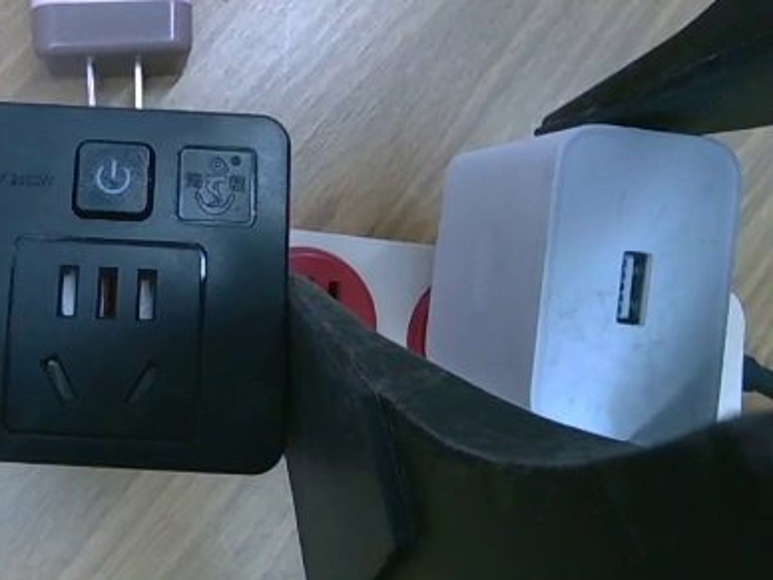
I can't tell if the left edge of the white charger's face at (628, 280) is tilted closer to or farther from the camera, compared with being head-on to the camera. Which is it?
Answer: Closer to the camera
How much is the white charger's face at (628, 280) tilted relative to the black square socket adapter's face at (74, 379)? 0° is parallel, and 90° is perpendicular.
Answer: 5°
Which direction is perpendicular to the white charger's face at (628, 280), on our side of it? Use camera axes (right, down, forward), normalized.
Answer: (0.25, 0.05, -0.97)
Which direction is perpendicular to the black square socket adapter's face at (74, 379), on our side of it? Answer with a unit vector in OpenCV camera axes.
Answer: (0.32, 0.05, -0.94)
